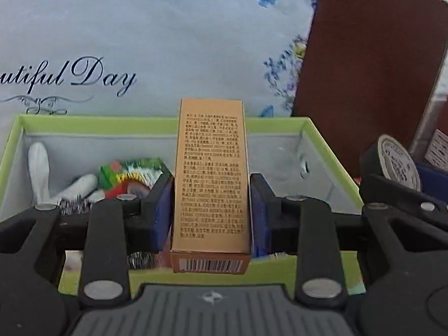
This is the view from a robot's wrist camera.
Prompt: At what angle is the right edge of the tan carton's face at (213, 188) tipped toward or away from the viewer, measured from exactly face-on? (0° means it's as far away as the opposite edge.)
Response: 3° away

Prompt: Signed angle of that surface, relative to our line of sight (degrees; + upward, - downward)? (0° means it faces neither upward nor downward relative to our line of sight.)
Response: 30

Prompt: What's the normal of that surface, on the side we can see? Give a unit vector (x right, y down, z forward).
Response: (0.07, -0.54, -0.84)

